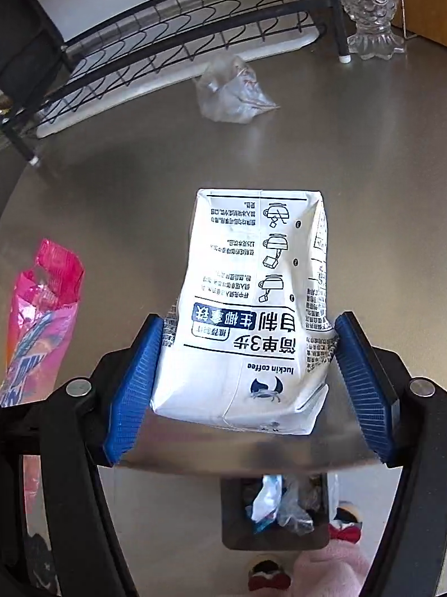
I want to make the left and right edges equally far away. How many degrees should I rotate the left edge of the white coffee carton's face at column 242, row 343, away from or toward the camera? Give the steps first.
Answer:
Normal (right, down, forward): (-0.16, -0.34, -0.93)
Result: turn it toward the camera by 6 deg
